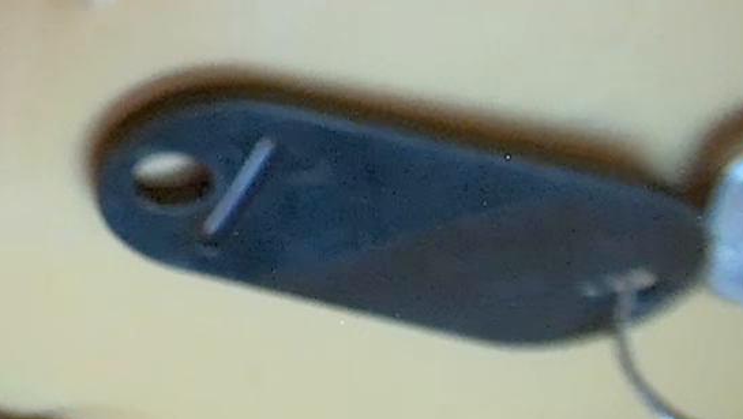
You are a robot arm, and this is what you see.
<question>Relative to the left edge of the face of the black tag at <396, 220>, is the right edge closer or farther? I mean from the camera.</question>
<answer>farther</answer>
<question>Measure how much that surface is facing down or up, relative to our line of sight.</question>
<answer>54 degrees down</answer>
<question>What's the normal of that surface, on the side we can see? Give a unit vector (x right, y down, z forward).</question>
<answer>x=0.26, y=0.77, z=-0.58</answer>
